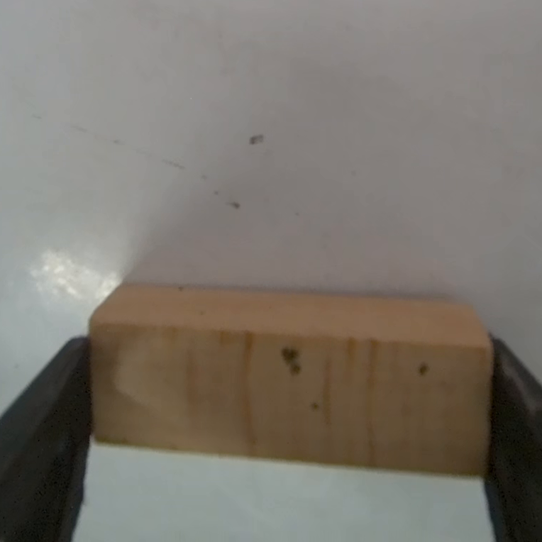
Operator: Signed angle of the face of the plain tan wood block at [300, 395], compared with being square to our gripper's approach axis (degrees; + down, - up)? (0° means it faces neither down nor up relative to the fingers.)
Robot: -23
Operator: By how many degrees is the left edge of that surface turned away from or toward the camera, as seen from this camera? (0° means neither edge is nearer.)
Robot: 4° away
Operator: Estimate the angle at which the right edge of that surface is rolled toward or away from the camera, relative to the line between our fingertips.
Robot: 6° toward
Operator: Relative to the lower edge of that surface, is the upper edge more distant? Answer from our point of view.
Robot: no
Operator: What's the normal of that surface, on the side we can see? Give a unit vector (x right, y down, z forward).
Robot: [-0.11, 0.38, -0.92]
